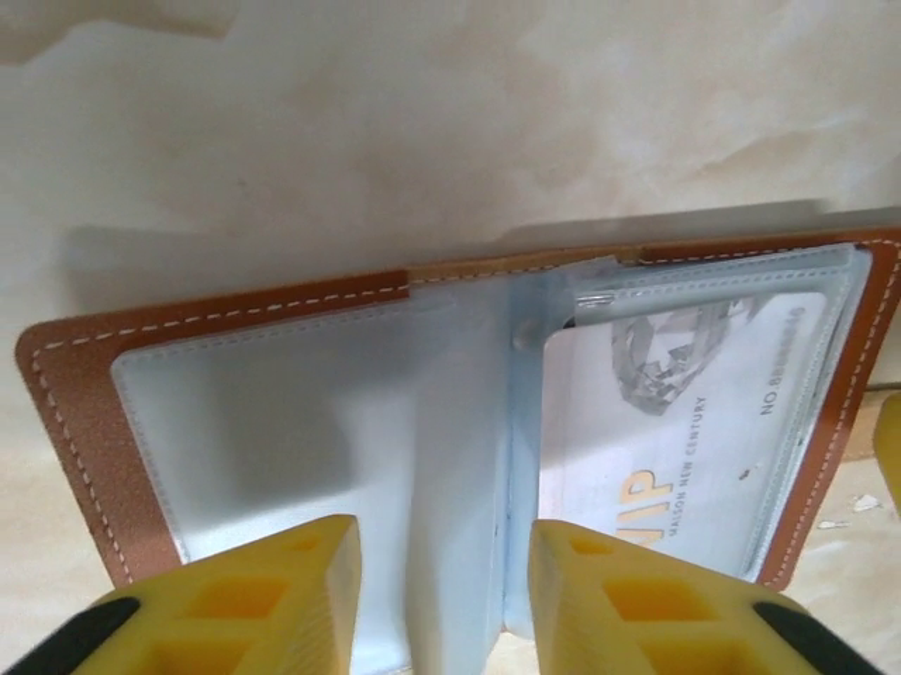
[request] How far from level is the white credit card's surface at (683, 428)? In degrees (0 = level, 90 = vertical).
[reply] 4 degrees
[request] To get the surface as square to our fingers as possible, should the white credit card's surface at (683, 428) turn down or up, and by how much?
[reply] Turn it up by 3 degrees
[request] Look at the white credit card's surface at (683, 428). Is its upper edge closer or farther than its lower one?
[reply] Closer
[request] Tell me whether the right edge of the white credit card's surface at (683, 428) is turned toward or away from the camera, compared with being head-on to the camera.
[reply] Away
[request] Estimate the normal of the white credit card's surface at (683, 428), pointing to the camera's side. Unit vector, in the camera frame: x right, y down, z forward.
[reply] (0.25, 0.47, -0.85)
